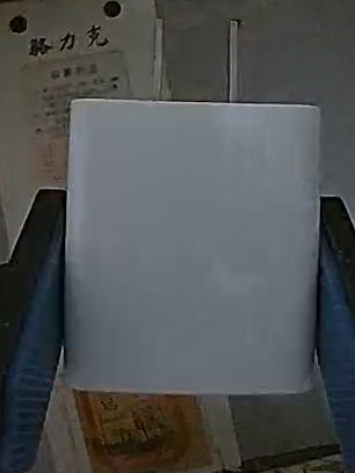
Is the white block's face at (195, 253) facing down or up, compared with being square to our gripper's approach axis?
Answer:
Up
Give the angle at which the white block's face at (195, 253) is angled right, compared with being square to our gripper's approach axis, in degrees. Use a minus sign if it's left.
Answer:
-3
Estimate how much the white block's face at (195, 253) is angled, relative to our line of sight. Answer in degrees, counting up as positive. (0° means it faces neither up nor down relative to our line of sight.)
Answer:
-2
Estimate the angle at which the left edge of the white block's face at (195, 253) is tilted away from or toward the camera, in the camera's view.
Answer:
1° away
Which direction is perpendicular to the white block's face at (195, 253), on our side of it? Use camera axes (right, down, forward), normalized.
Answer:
(-0.04, 0.01, -1.00)
